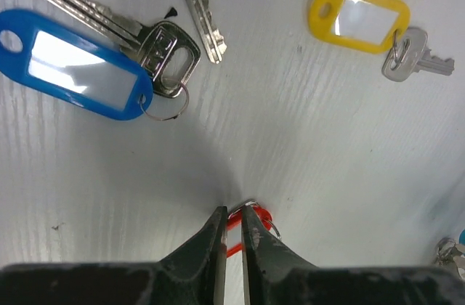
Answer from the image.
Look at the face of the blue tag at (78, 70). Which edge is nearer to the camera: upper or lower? The upper edge
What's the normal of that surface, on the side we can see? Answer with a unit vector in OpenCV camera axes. (0.31, 0.44, -0.84)
